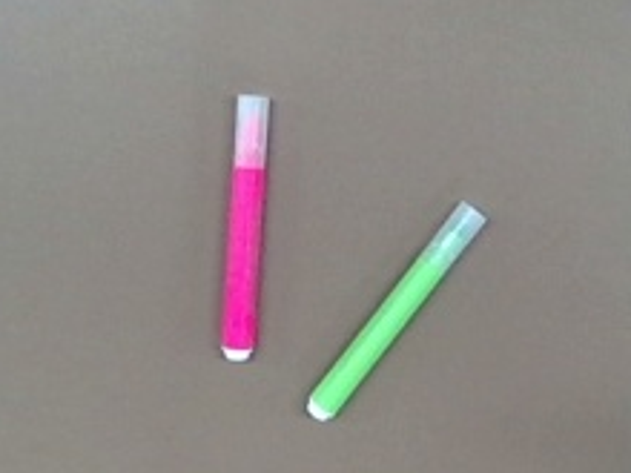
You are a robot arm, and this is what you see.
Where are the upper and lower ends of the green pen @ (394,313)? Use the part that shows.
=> (475,208) and (314,418)
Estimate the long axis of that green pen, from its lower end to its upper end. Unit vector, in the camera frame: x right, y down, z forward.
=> x=0.60, y=-0.80, z=-0.07
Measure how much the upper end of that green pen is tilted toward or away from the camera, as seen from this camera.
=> 5 deg toward the camera
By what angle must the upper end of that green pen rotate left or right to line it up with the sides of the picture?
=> turn it 37 deg left
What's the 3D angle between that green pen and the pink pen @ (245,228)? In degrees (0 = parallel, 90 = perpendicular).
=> 33 deg
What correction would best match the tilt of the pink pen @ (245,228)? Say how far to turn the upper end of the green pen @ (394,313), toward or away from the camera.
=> turn it 3 deg toward the camera
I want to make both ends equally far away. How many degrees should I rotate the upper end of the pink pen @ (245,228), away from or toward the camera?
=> turn it 5 deg away from the camera
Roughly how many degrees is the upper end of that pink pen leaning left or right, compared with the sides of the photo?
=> 3 deg right
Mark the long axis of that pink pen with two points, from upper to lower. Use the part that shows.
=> (253,95) and (238,360)
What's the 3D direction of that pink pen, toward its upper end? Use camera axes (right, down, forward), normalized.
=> x=0.06, y=-0.99, z=-0.08
